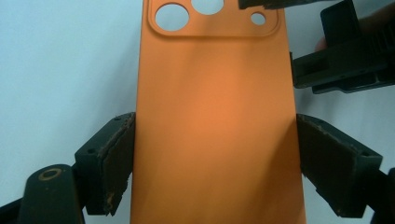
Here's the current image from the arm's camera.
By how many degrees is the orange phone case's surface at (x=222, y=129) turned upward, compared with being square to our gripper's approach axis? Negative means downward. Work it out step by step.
Normal (right, down, forward): (0.03, -0.15, -0.99)
Fingers: (0.00, -0.30, 0.95)
Result: 26

